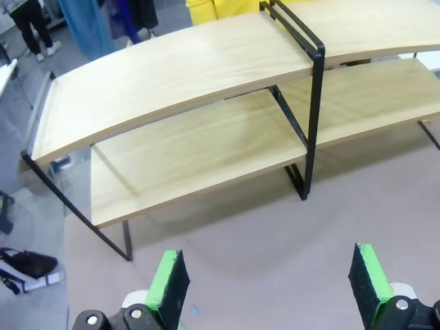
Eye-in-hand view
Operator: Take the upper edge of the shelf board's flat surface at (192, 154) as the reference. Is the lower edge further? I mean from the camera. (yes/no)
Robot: No
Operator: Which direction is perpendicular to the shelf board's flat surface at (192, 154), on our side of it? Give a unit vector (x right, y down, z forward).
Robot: (-0.17, -0.61, -0.78)
